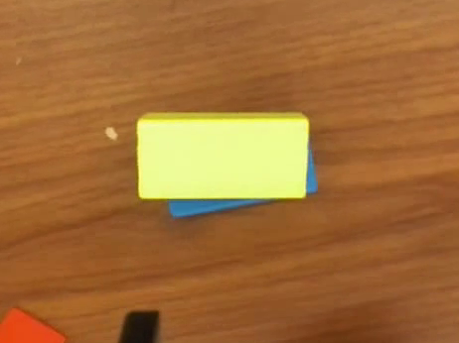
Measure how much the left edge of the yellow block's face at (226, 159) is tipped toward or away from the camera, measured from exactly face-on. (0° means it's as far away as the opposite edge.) Away from the camera by 1 deg
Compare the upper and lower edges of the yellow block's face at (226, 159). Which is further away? The lower edge
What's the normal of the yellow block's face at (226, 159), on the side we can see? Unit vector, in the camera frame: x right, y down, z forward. [-0.01, 0.18, -0.98]
